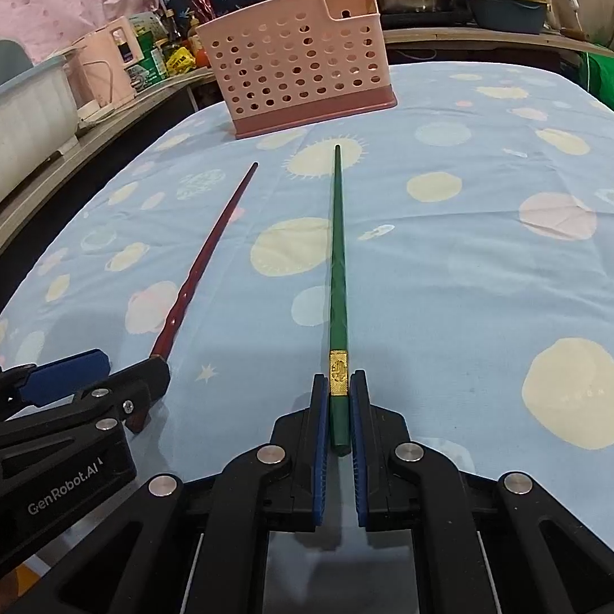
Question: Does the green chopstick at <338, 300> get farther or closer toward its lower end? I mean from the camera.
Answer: closer

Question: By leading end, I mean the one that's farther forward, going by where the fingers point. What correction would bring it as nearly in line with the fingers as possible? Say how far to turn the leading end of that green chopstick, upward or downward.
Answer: turn it downward by 31°

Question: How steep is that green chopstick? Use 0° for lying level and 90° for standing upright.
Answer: 2°

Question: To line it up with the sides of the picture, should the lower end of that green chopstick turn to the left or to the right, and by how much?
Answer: 0°

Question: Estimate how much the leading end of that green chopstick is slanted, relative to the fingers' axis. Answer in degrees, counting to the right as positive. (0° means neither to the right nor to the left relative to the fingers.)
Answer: -1

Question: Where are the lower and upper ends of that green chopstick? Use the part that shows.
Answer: <339, 455> and <337, 145>

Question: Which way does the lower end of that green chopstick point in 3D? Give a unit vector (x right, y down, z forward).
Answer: x=-0.05, y=0.74, z=-0.67

